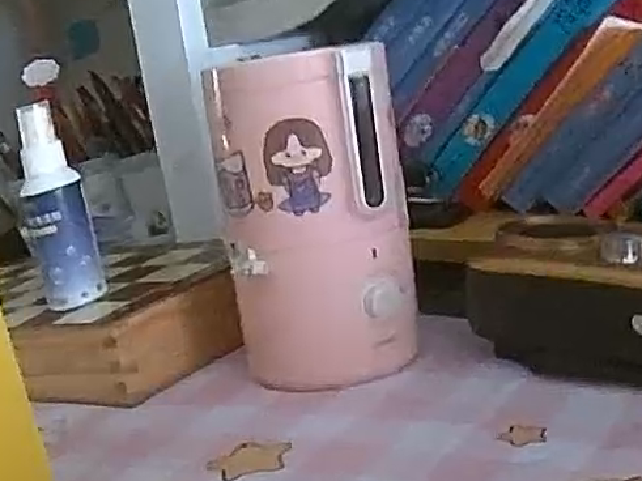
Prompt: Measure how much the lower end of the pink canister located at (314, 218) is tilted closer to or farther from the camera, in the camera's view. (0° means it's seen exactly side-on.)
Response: farther from the camera by 11°

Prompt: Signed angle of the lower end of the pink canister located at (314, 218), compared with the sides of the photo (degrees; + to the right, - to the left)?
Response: 6

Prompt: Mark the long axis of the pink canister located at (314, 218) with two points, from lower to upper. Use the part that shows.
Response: (333, 388) and (297, 51)

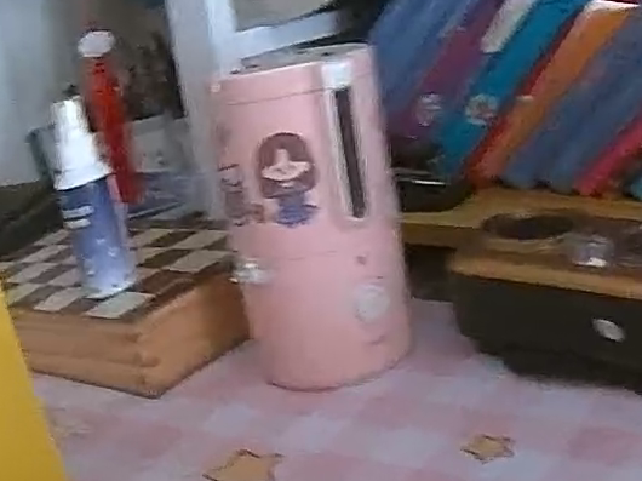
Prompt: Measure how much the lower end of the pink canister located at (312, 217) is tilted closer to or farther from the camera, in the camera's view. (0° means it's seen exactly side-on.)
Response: farther from the camera by 15°

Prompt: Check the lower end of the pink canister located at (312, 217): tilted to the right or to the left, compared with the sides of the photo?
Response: to the right

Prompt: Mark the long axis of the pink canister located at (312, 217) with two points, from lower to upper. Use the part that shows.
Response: (344, 384) and (284, 51)

